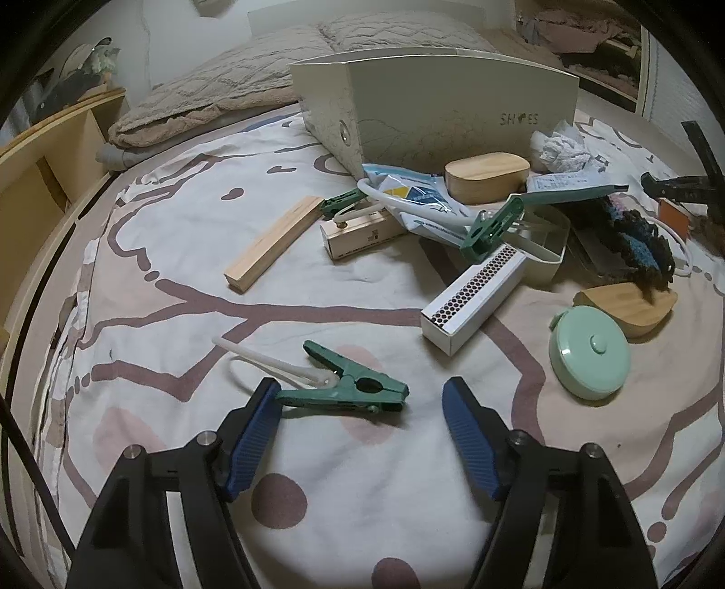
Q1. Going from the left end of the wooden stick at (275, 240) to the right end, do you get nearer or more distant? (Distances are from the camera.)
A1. more distant

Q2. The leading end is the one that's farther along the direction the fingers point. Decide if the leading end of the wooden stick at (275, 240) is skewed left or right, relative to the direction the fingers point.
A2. right

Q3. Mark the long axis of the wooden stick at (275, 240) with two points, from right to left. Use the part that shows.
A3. (321, 197) and (232, 286)

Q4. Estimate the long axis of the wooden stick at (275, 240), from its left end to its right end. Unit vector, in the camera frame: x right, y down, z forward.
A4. [0.47, -0.71, 0.52]

